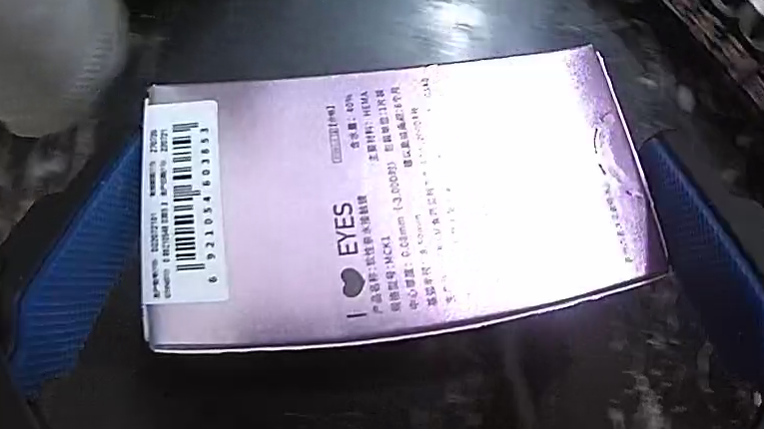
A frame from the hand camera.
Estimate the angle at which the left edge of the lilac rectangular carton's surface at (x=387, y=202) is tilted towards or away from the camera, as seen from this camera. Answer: 4° towards the camera
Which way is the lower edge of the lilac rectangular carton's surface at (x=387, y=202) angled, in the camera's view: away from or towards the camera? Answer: towards the camera
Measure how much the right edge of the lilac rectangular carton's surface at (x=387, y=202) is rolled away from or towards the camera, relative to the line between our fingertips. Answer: 4° away from the camera
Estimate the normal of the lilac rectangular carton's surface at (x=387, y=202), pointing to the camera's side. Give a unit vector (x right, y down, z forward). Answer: [0.07, -0.22, -0.97]
